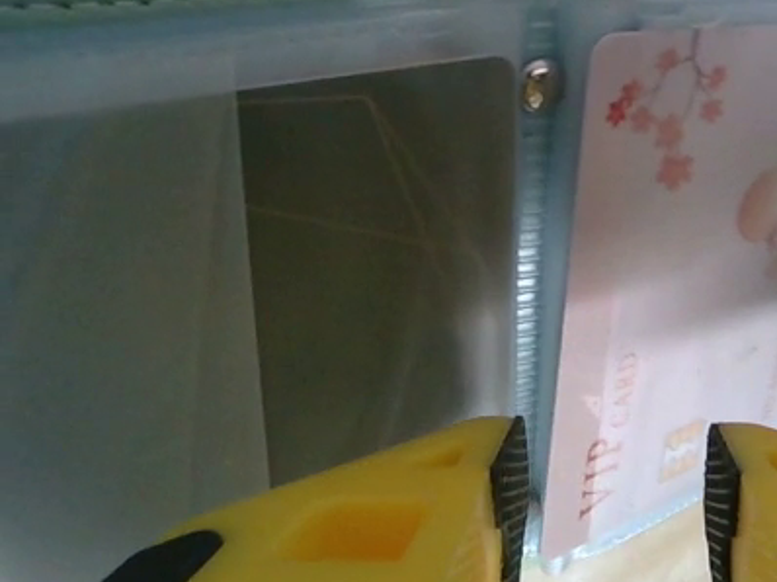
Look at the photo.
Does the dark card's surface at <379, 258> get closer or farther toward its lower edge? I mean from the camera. farther
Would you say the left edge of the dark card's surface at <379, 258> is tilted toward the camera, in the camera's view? yes
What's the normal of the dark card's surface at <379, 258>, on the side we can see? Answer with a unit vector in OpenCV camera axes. [0.34, 0.46, -0.82]
